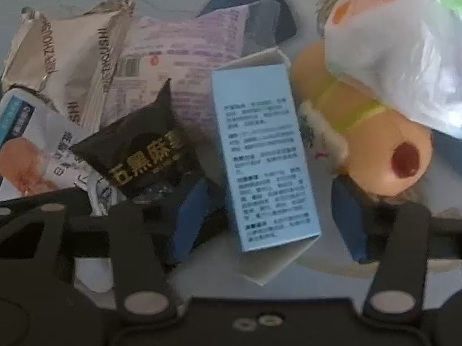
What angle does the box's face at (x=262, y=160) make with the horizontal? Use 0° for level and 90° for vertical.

25°.

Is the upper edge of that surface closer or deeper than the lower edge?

Deeper.

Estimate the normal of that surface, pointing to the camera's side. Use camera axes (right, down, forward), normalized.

[0.07, -0.13, -0.99]

